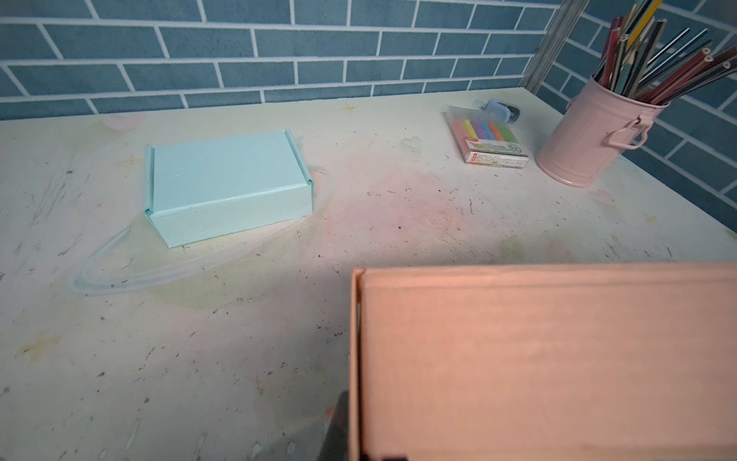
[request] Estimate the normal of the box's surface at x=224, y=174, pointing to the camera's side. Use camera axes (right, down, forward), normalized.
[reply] x=0.14, y=-0.66, z=-0.74
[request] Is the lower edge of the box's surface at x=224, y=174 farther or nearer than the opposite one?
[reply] Nearer
